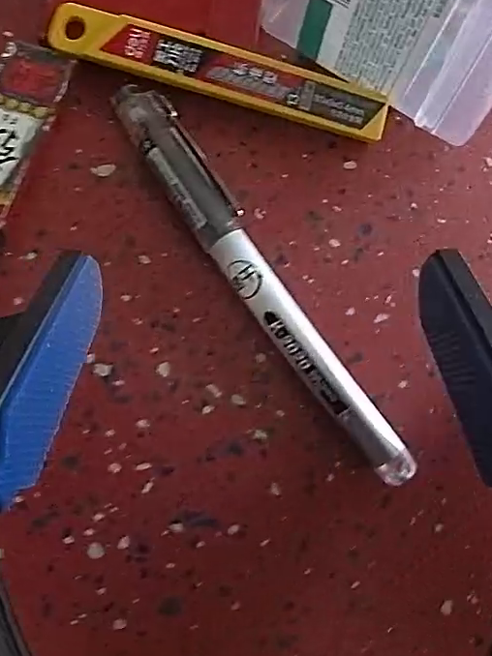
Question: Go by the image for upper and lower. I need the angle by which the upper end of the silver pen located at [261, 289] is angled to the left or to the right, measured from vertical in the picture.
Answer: 35° left

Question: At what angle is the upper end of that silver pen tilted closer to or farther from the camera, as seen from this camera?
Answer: 7° farther

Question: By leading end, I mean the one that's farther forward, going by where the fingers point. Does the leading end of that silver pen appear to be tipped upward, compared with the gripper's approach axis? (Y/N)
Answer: Y

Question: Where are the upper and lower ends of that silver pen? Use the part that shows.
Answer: [125, 87] and [405, 483]

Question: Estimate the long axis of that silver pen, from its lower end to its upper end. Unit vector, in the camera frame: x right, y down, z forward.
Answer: (-0.56, -0.82, 0.07)

